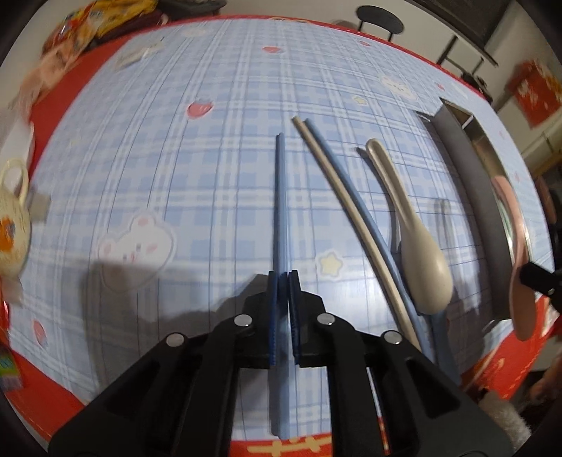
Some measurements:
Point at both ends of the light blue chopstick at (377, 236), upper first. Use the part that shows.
(305, 120) and (428, 362)
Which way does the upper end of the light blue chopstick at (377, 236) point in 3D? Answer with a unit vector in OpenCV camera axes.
[-0.40, -0.87, 0.27]
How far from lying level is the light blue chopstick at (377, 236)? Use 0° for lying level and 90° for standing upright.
1 deg
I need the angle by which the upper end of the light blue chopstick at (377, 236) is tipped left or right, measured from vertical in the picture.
27 deg left
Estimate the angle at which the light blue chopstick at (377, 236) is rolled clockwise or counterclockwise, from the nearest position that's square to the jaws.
28 deg counterclockwise
